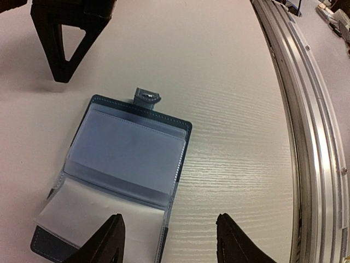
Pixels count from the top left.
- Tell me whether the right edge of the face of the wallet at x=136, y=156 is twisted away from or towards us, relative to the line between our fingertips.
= away
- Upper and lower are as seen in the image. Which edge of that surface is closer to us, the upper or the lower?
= lower
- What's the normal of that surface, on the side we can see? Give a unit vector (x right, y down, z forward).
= x=0.19, y=-0.32, z=-0.93
